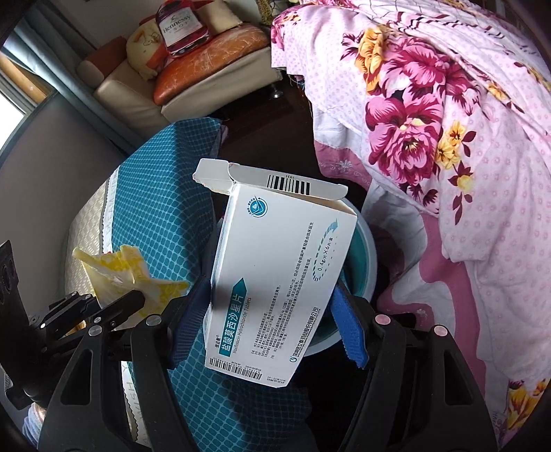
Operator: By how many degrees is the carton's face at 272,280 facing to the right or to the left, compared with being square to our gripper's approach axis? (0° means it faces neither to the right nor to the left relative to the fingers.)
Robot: 4° to the left.
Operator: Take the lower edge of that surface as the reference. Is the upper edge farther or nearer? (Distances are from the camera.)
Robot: Nearer.
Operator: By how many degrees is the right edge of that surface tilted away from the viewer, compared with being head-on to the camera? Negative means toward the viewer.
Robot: -3
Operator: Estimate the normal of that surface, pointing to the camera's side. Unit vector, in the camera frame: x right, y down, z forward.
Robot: x=-0.04, y=0.16, z=-0.99
